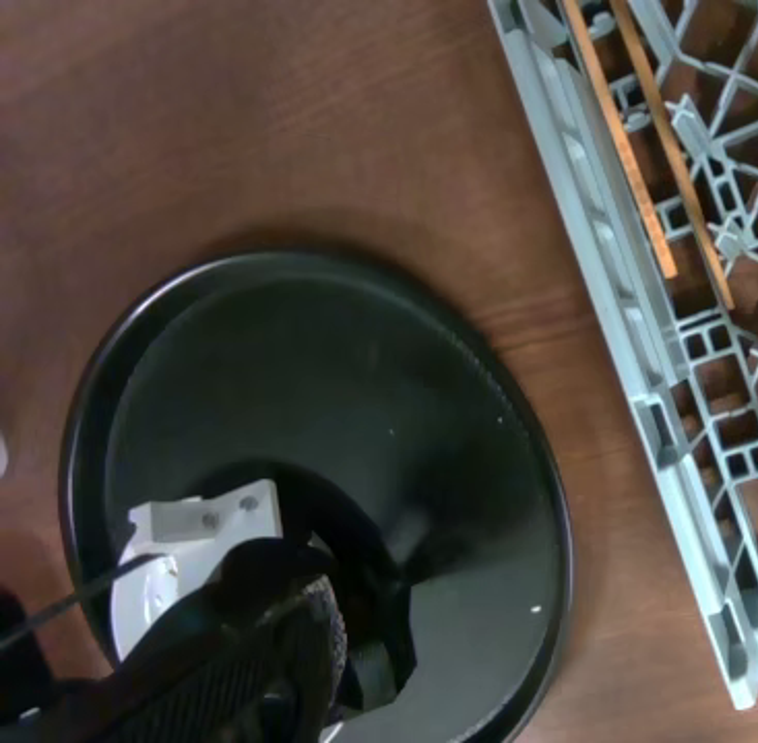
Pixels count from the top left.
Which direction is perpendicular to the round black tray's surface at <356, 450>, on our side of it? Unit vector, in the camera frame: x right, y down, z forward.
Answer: (-0.55, 0.12, -0.82)
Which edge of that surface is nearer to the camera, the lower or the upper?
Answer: Upper
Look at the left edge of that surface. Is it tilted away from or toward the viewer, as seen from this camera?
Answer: Away
